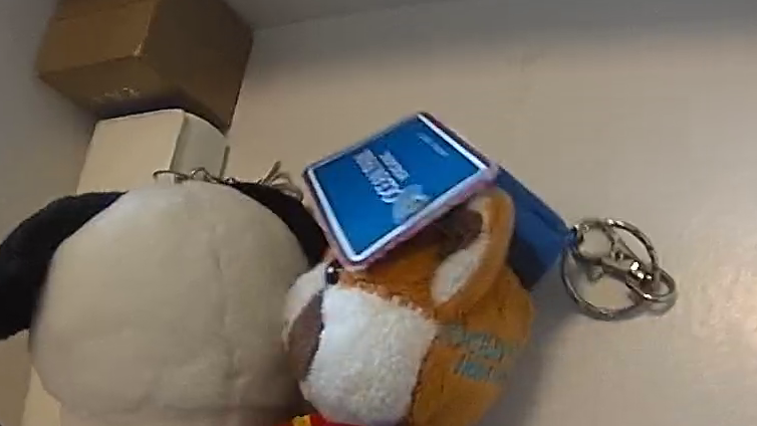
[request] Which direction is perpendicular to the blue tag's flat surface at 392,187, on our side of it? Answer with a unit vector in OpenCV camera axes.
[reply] x=-0.41, y=-0.71, z=-0.57
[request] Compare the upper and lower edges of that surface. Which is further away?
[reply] upper
